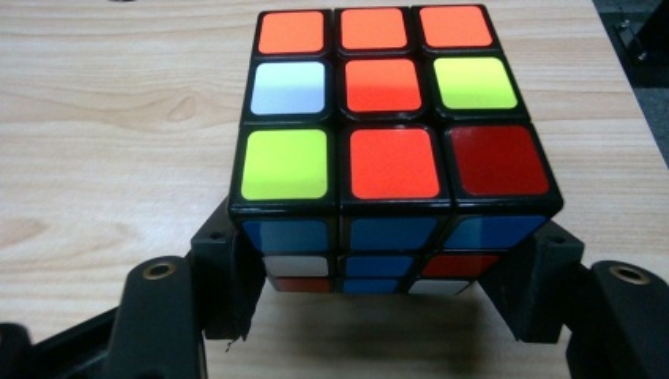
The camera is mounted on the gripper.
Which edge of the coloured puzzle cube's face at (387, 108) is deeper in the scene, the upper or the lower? Upper.
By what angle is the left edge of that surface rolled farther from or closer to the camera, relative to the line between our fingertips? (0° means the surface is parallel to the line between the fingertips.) Farther by 4°.
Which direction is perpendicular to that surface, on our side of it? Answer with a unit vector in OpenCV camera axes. [-0.05, -0.47, -0.88]
